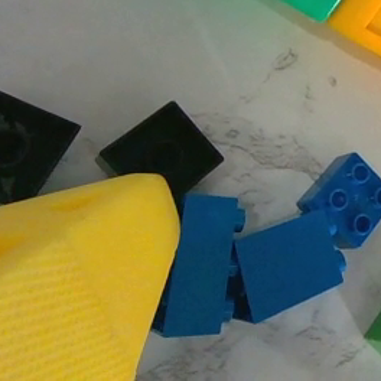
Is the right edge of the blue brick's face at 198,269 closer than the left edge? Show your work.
Normal (right, down, forward): (0.21, -0.08, -0.97)
Result: No.
